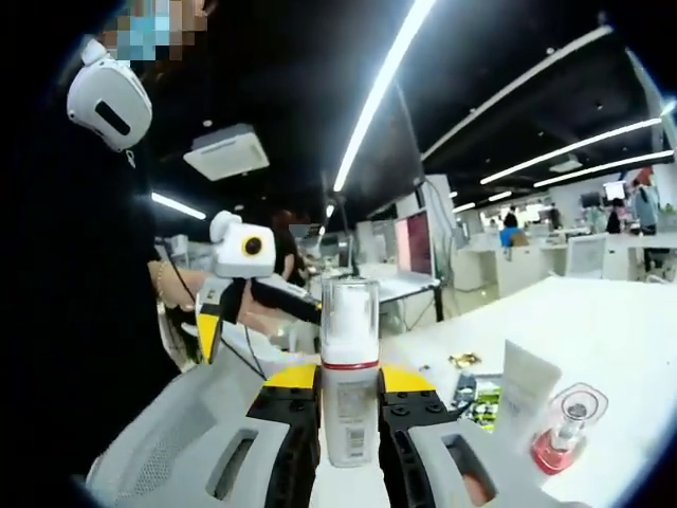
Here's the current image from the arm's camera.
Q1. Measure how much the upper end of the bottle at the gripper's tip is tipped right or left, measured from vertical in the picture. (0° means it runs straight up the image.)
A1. 0 degrees

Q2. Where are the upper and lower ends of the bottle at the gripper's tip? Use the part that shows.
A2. (x=349, y=279) and (x=350, y=467)

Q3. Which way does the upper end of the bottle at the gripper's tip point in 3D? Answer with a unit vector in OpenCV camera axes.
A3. x=0.00, y=-0.99, z=0.14

